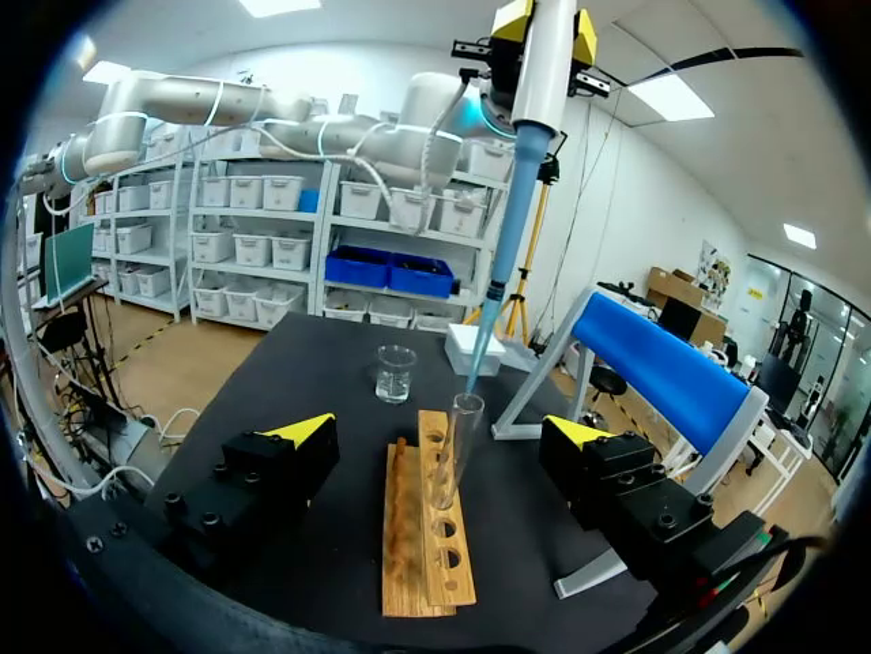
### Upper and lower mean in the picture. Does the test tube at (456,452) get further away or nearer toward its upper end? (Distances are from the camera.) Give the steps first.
Ends: upper (474,394); lower (436,508)
Axis, lower to upper (right, down, forward): (0.16, -0.90, -0.41)
Result: Nearer

